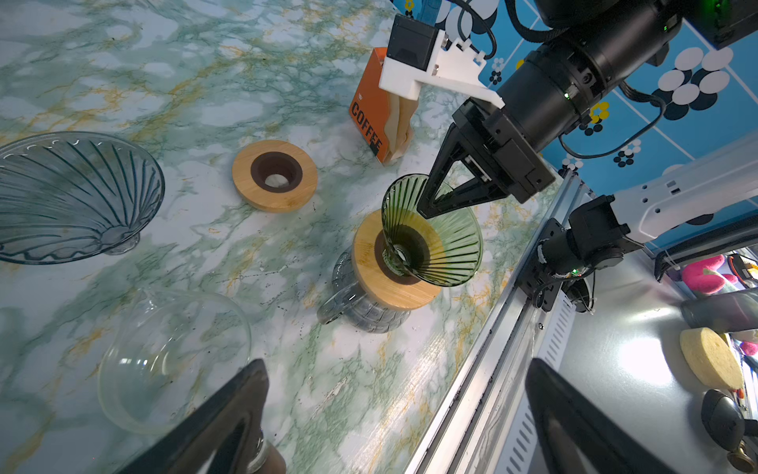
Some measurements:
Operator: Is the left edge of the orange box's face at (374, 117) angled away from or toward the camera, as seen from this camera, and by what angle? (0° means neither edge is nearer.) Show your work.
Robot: Normal (right, down, forward): [-0.76, 0.37, -0.54]
Result: Away by 51°.
